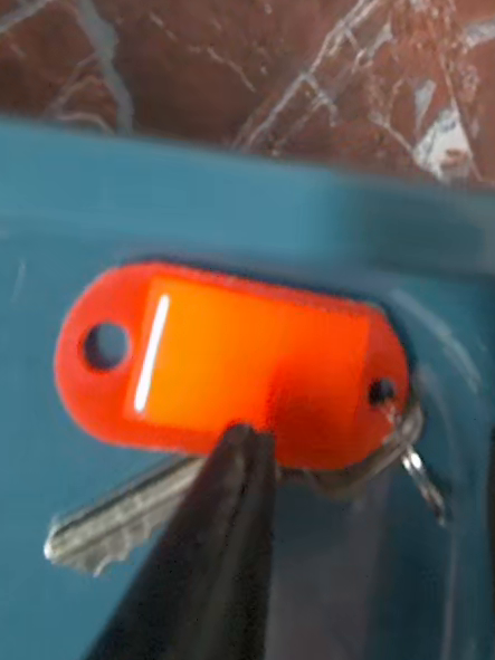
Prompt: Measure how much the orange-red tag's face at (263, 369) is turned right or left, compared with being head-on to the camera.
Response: 9 degrees right.

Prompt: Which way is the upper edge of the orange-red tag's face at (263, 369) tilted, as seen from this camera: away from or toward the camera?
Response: Toward the camera.

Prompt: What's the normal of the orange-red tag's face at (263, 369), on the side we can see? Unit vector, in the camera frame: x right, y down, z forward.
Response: x=0.12, y=0.30, z=-0.95

